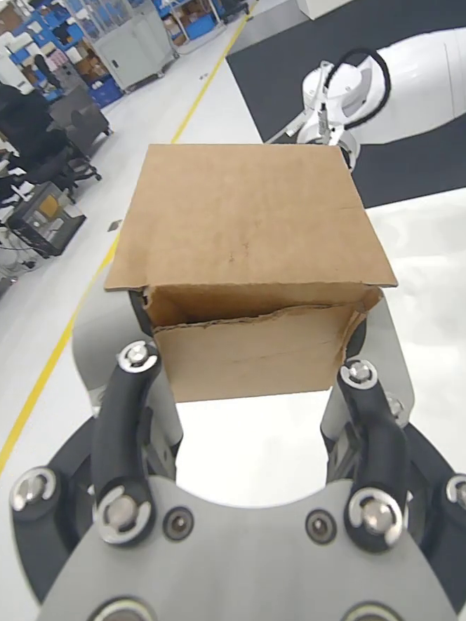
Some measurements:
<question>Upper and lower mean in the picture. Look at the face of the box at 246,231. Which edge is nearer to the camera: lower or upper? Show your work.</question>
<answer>Normal (right, down, forward): (0.00, -0.53, -0.85)
Result: The lower edge.</answer>
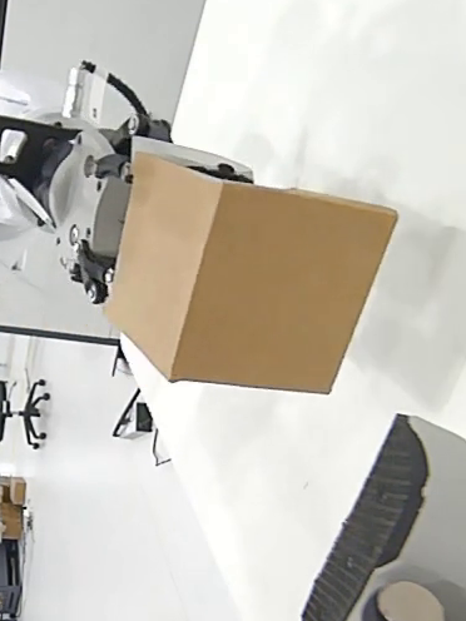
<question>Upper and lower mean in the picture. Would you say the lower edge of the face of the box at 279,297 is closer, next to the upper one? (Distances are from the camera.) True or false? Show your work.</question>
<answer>Normal (right, down, forward): (0.34, 0.32, -0.88)
Result: False.</answer>
